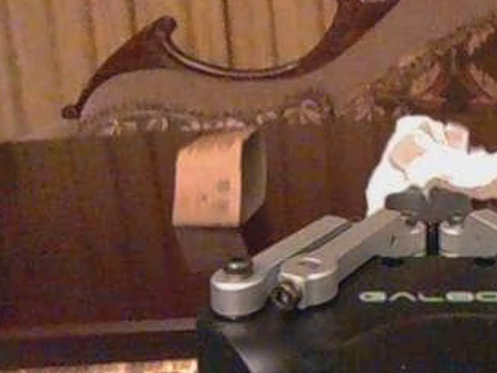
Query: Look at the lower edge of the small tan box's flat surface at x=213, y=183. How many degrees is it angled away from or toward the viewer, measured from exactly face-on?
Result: Toward by 14°
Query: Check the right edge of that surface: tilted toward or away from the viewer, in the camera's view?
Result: Toward
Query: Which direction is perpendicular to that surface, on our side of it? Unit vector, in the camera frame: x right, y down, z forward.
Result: x=-0.34, y=-0.21, z=-0.92
